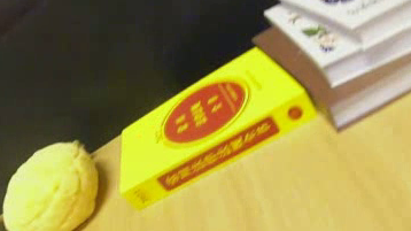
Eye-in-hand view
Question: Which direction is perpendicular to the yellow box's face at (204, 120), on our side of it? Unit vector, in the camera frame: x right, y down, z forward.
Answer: x=-0.52, y=-0.71, z=-0.47

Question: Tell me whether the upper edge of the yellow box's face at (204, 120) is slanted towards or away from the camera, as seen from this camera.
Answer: away

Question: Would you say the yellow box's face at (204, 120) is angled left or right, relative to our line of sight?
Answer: left

